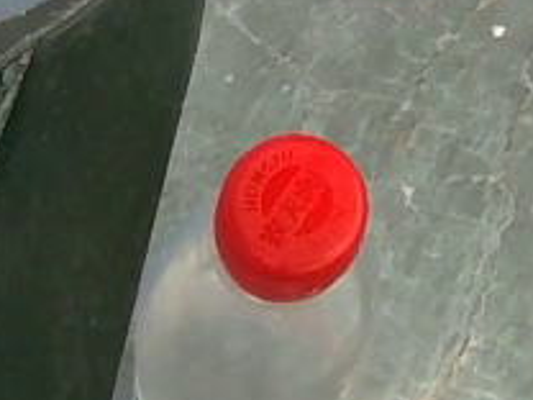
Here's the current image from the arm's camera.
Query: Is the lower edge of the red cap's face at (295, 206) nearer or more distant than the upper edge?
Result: nearer
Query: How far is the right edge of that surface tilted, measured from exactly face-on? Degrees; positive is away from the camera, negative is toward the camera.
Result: 5
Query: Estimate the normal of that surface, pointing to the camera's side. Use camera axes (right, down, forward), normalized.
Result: [0.07, -0.20, -0.98]
